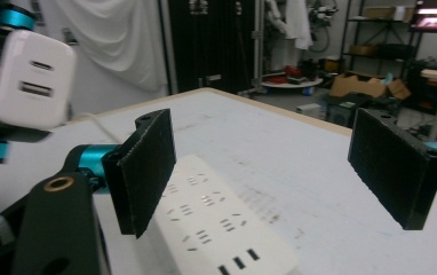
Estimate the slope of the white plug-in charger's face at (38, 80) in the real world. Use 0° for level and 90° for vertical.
69 degrees

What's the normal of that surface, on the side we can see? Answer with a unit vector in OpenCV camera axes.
(0.54, -0.01, -0.84)

